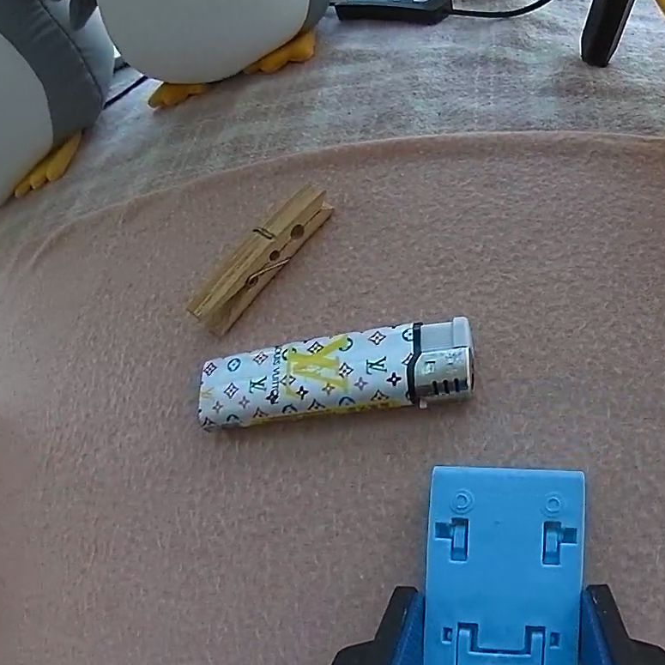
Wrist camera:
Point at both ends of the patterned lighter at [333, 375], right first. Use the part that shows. [473, 355] and [196, 400]
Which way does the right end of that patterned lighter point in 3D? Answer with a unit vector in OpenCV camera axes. x=0.94, y=-0.15, z=-0.29
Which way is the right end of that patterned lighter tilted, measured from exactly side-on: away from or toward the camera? Toward.
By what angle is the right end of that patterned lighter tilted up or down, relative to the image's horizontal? Up by 9 deg.
